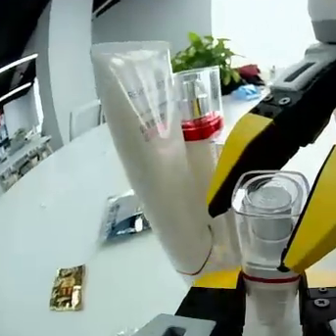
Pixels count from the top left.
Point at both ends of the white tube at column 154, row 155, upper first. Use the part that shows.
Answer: column 130, row 33 and column 203, row 272
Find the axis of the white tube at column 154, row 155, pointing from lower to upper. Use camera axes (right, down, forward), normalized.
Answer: (-0.30, -0.89, -0.34)
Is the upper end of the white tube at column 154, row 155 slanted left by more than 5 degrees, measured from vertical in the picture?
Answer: yes
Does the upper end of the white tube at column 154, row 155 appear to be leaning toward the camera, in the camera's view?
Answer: yes
